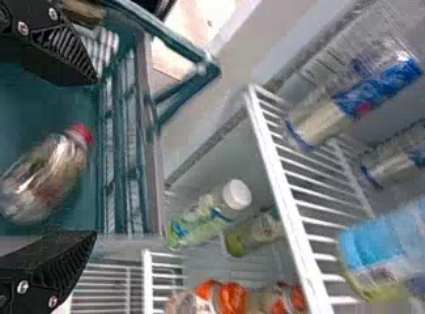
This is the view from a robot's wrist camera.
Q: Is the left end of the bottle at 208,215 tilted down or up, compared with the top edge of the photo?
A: Down.
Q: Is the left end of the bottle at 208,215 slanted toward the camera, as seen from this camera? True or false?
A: False.
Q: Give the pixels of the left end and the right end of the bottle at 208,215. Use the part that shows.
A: 167,244 and 248,188
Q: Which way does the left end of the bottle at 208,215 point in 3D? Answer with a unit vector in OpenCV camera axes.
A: [-0.64, 0.55, 0.53]
